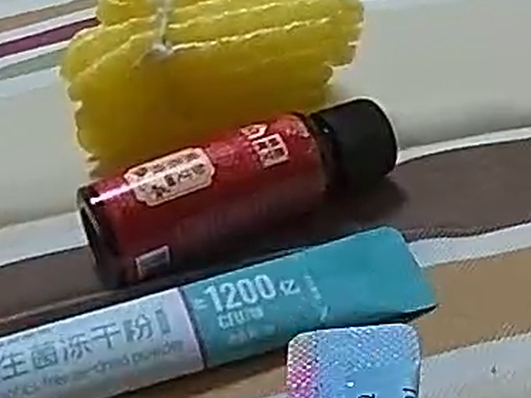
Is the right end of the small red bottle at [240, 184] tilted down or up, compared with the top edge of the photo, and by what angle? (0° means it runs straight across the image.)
up by 22 deg
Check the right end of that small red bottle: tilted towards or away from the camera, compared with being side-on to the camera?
away from the camera
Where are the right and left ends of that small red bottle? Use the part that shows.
[392, 126] and [90, 247]
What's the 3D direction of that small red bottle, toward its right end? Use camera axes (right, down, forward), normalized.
(0.88, -0.36, 0.33)
